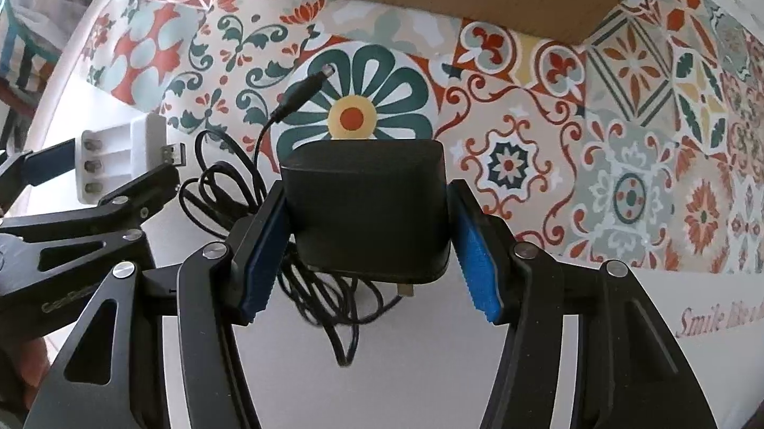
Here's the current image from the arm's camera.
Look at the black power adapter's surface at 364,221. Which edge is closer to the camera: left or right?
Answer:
Right
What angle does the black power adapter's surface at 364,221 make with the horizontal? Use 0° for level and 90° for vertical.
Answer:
30 degrees
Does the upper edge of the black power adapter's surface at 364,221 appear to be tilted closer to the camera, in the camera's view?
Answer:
Yes
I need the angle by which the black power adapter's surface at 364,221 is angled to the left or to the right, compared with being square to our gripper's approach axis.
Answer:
15 degrees left
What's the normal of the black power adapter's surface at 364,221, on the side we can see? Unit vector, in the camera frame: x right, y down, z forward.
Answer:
(-0.21, 0.45, -0.87)
